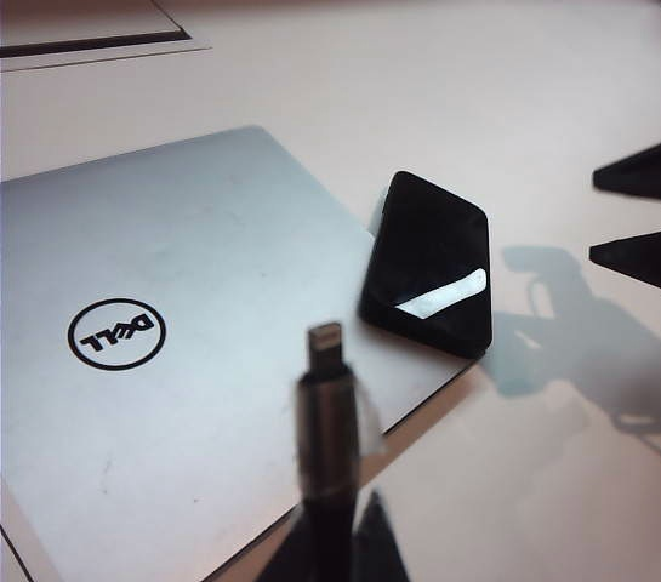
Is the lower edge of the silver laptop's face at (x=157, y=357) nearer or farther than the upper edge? nearer
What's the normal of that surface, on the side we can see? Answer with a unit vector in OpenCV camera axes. [0.24, -0.63, -0.74]
